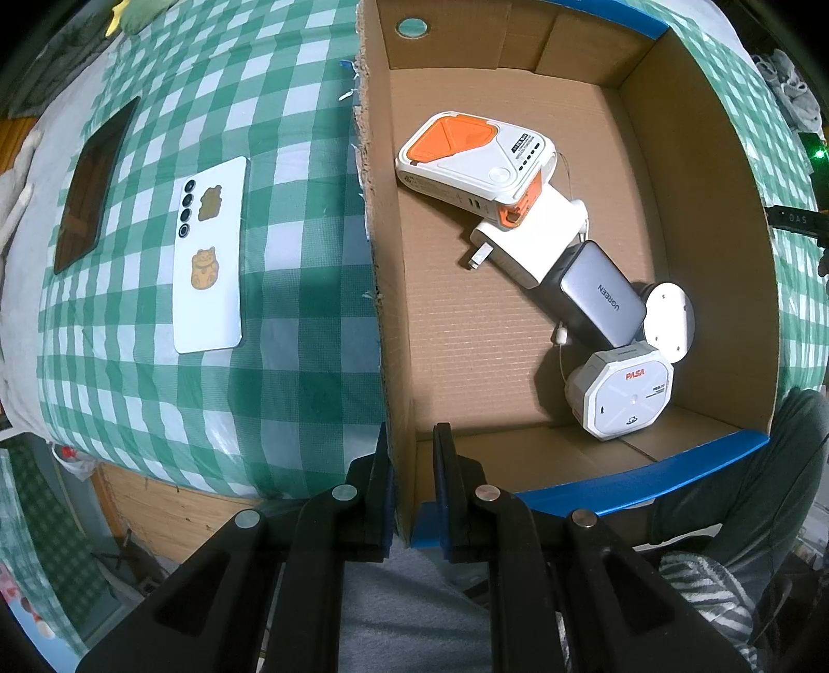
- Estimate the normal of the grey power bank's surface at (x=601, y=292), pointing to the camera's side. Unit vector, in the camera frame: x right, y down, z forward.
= (0.01, 0.03, -1.00)
